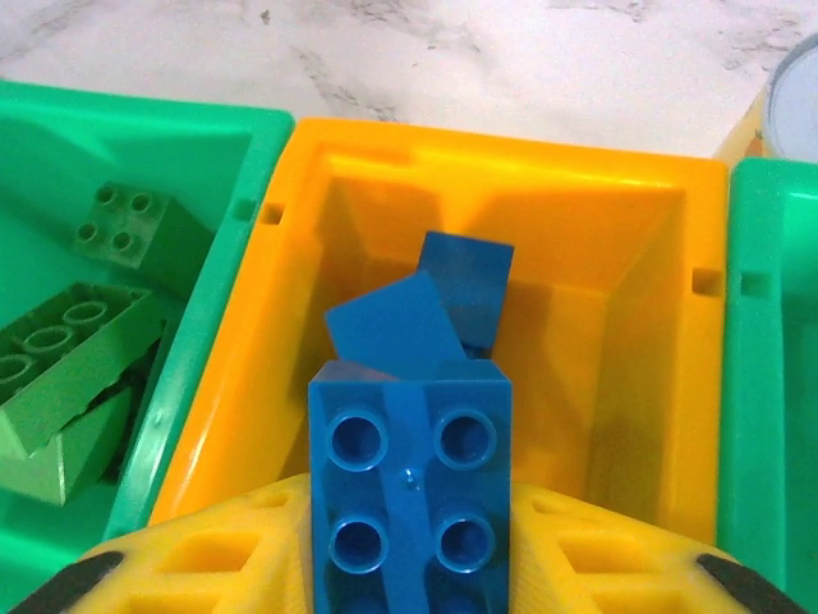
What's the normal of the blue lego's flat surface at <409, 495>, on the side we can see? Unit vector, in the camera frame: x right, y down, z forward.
(-0.01, 0.05, -1.00)
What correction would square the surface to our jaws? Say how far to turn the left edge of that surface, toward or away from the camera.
0°.
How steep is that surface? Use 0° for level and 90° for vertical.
24°.
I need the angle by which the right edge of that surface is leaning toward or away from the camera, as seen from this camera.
Toward by 1°.
